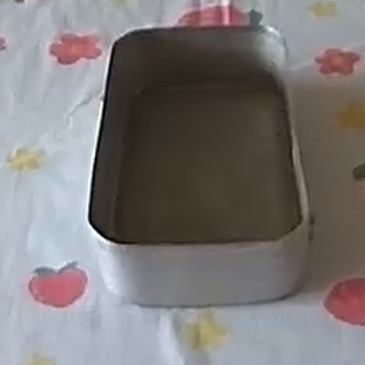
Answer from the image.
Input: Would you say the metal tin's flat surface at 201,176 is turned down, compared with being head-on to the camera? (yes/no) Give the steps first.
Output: Normal (right, down, forward): [-0.08, -0.70, -0.71]
Result: no
